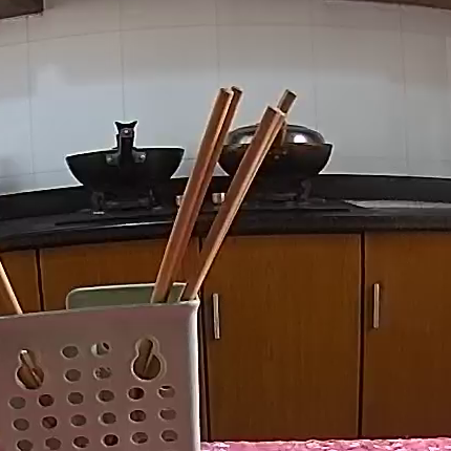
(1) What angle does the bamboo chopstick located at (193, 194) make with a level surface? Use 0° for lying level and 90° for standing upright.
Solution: 62 degrees.
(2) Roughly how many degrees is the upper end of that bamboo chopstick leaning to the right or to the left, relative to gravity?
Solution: 20 degrees right.
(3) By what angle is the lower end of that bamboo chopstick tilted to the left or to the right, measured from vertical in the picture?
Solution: 19 degrees left.
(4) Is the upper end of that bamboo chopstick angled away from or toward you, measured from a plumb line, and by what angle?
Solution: 22 degrees toward.
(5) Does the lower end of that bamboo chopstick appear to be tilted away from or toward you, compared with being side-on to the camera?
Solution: Away.
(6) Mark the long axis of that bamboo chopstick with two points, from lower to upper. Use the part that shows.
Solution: (158, 304) and (231, 85)
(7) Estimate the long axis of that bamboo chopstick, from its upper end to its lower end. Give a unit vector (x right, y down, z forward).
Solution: (-0.31, 0.87, 0.39)
